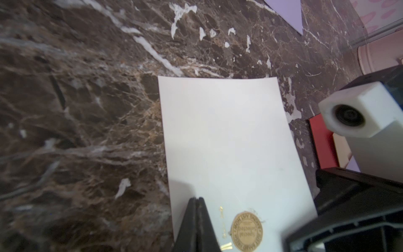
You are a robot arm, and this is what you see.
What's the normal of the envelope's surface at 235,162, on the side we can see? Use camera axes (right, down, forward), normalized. (0.50, -0.16, -0.85)
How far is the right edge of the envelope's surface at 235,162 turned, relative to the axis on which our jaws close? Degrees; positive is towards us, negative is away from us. -28
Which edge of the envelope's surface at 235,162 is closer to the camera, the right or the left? left
